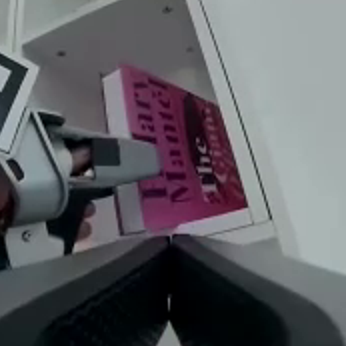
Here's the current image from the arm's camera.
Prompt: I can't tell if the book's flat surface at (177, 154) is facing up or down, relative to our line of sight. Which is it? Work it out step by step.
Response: Normal (right, down, forward): [0.74, -0.28, -0.61]
Result: up

